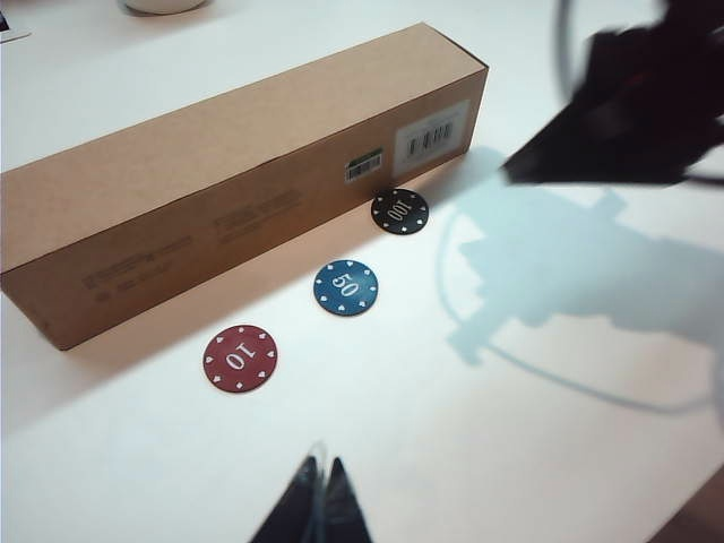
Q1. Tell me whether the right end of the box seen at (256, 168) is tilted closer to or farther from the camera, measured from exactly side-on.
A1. farther from the camera

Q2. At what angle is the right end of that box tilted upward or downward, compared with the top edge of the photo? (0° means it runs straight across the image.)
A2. upward by 25 degrees

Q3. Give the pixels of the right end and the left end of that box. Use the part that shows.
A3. (485, 61) and (1, 286)

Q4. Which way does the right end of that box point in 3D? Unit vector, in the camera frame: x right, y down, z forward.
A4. (0.80, -0.48, 0.35)

